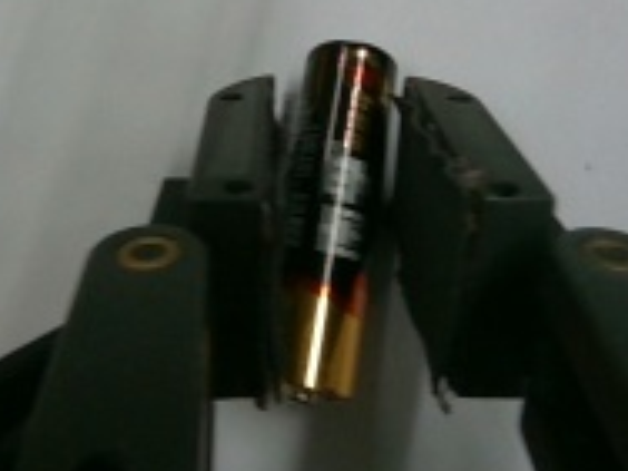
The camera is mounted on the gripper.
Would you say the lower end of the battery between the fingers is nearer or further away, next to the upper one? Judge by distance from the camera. Nearer.
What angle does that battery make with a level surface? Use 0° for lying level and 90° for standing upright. 4 degrees.
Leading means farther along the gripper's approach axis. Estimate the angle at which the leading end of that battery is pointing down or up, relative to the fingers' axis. Up by 55 degrees.
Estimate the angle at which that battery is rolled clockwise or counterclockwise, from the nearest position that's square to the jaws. Clockwise by 8 degrees.
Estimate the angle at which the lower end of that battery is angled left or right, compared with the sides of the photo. Left by 5 degrees.
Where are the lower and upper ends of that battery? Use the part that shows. 316,401 and 347,41
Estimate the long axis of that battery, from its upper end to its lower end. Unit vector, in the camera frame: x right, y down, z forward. x=-0.10, y=0.98, z=-0.16
